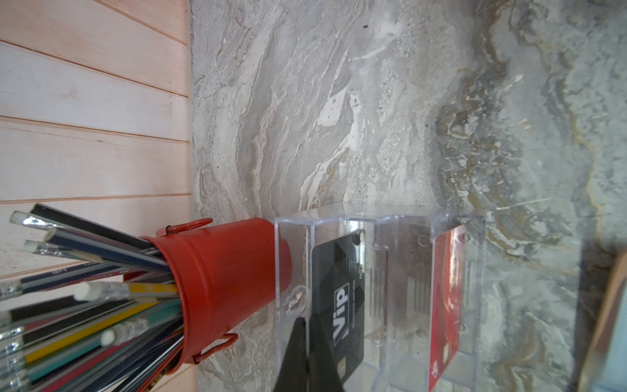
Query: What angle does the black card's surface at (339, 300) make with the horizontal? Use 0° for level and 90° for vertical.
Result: 78°
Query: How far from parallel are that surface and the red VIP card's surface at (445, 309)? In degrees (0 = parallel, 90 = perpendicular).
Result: 6°
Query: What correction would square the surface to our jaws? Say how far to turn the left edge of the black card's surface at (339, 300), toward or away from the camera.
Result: Turn it away from the camera by 46°
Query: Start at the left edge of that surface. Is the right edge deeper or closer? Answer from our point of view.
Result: Deeper
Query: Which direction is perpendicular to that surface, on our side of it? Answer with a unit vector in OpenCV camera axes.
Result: (0.75, 0.04, -0.66)
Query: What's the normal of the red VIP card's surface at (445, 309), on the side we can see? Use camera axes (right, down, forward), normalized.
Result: (0.68, 0.04, -0.74)
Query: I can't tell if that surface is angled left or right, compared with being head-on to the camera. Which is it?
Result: Right
